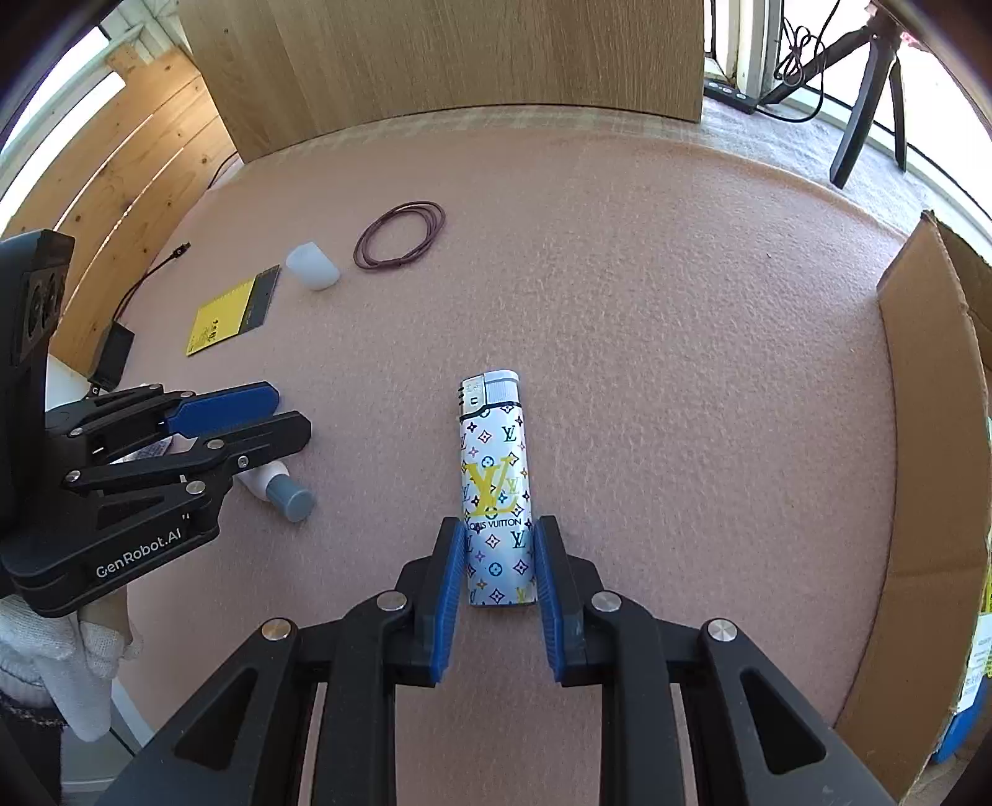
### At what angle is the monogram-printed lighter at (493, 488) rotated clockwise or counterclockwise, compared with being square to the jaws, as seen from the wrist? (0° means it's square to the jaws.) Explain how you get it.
Ends: upper (484, 371); lower (504, 605)
Axis, lower to upper (right, down, forward): [-0.08, -0.90, 0.42]
Fingers: [0.00, -0.19, 0.98]
Result: 6° counterclockwise

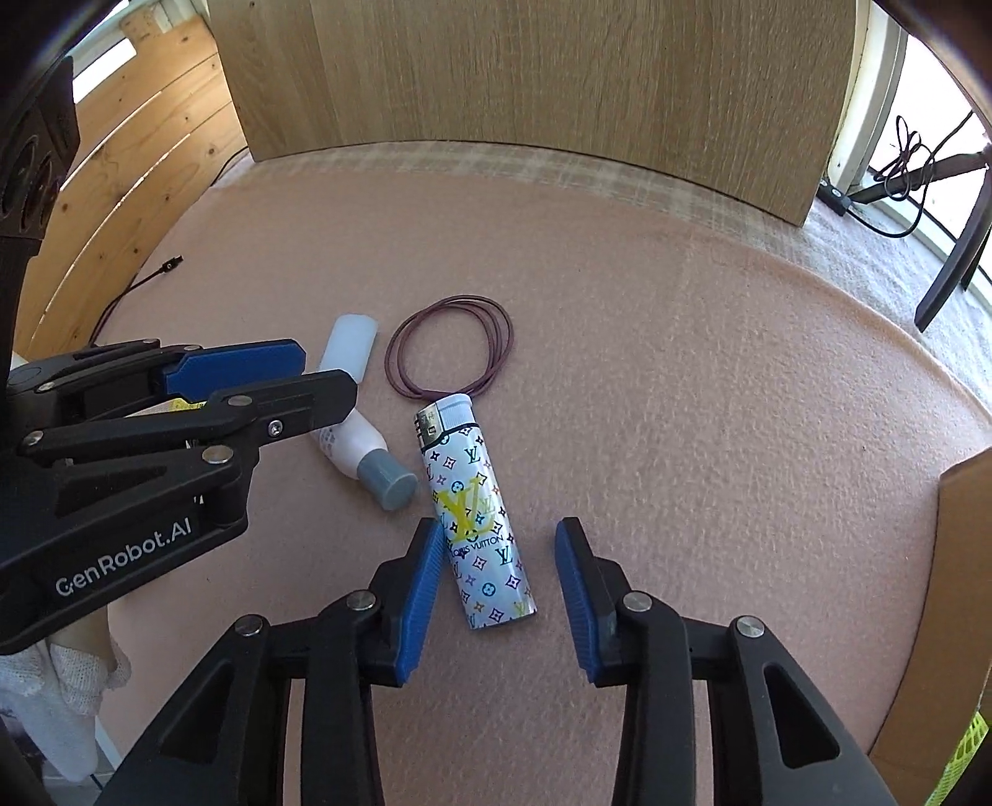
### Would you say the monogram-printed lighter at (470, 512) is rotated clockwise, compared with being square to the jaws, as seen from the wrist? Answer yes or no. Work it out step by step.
Ends: upper (439, 398); lower (504, 623)
Axis, lower to upper (right, down, forward): [-0.29, -0.86, 0.41]
Fingers: [0.00, -0.19, 0.98]
Result: no

